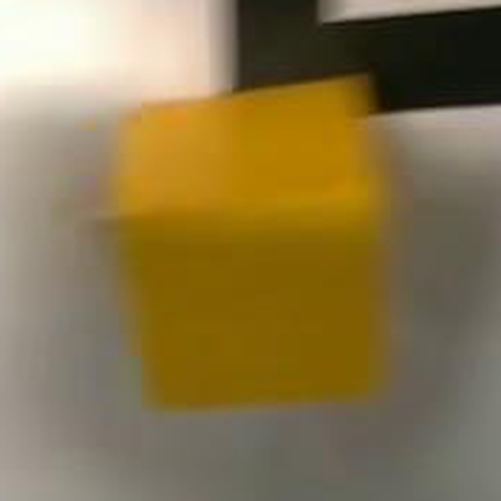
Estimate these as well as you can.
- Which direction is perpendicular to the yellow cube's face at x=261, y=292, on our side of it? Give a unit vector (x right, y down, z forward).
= (0.06, 0.53, -0.84)
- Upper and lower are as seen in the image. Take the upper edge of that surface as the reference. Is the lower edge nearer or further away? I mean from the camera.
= Further away
